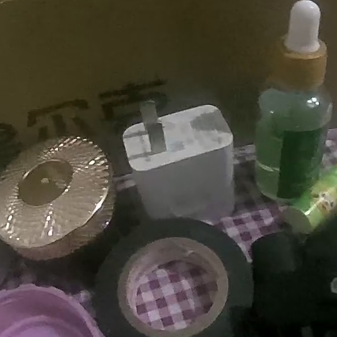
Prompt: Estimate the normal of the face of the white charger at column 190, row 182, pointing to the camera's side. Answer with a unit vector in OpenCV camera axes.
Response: [0.24, 0.68, -0.70]

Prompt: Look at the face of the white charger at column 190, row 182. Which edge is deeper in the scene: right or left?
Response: The right edge

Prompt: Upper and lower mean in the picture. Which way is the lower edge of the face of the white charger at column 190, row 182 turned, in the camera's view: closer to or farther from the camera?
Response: Farther from the camera

